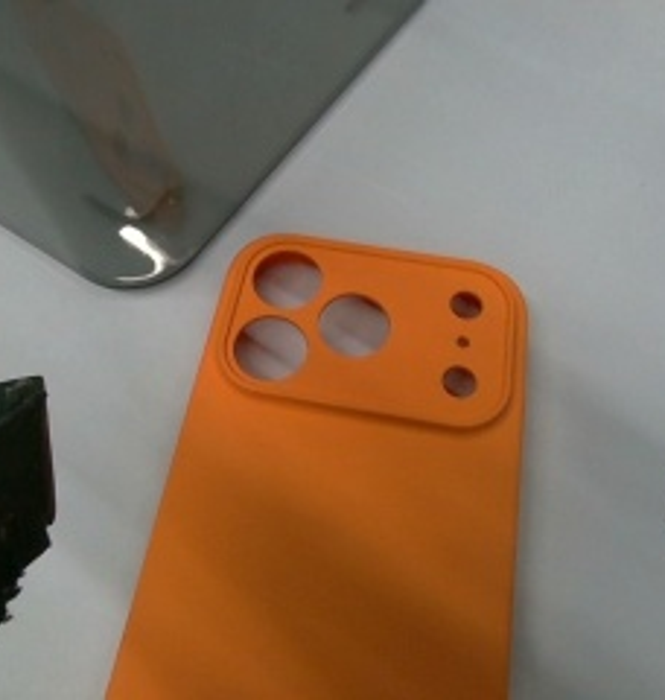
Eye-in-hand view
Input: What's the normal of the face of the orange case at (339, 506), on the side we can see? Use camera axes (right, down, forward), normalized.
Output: [0.01, -0.40, -0.92]
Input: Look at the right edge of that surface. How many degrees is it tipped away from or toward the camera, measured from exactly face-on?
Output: 2 degrees away
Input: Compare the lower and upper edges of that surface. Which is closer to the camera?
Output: Lower
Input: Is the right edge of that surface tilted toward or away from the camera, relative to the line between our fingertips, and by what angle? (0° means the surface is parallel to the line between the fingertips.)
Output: 3 degrees toward
